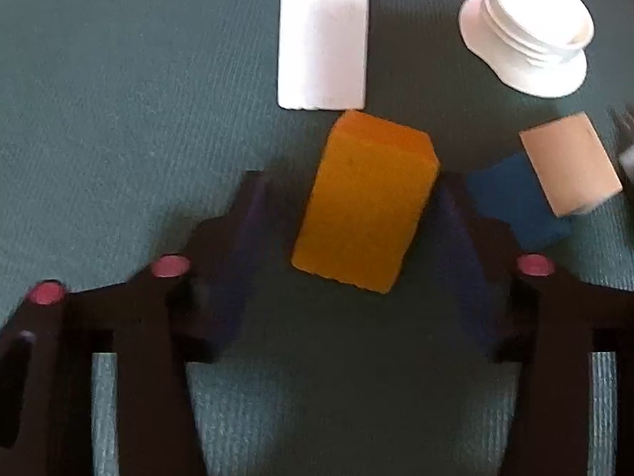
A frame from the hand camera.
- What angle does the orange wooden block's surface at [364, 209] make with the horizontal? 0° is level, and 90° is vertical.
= 47°.
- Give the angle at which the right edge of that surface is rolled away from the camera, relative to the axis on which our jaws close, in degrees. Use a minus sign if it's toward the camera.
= -9
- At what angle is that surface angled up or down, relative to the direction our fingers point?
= 11° up.
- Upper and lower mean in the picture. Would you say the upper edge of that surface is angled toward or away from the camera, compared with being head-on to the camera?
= Toward.
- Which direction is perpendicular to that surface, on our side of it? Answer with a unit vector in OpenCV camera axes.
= (-0.23, 0.43, -0.87)
